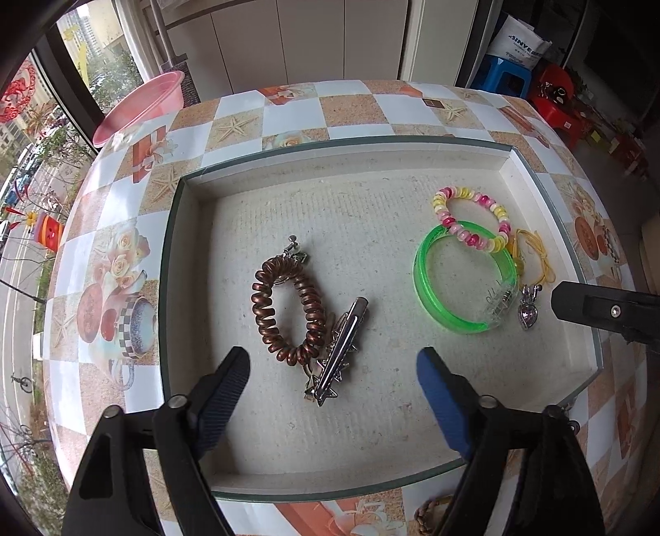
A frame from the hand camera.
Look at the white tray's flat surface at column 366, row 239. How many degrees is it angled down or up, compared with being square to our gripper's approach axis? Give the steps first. Normal (right, down, forward): [-0.03, -0.38, -0.92]
Fingers: [0.00, -0.21, 0.98]
Result: up by 34°
